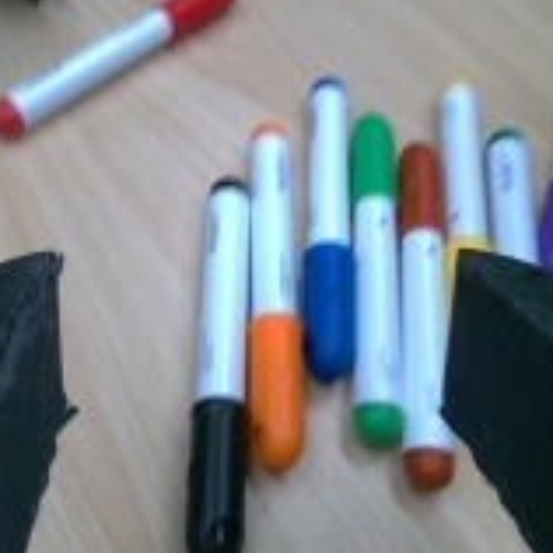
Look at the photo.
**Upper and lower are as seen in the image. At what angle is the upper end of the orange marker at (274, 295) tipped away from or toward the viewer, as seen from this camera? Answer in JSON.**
{"direction": "away", "degrees": 36}

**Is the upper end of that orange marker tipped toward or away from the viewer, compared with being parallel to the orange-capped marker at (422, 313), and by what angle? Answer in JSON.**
{"direction": "none", "degrees": 0}

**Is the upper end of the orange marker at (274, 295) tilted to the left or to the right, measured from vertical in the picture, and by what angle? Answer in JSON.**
{"direction": "left", "degrees": 1}

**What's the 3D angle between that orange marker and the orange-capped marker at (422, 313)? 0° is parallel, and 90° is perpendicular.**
7 deg

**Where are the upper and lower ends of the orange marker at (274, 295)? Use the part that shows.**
(270, 124) and (278, 470)

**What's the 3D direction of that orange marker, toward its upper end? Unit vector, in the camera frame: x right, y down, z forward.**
x=-0.02, y=-0.82, z=0.58

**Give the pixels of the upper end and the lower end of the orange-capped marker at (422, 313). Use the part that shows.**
(420, 141) and (424, 491)

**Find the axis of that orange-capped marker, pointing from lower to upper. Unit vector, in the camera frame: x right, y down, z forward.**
x=0.10, y=-0.81, z=0.57

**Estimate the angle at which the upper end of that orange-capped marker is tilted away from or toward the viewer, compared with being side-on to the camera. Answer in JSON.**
{"direction": "away", "degrees": 35}

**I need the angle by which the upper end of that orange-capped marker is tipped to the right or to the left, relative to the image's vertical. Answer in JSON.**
{"direction": "left", "degrees": 1}

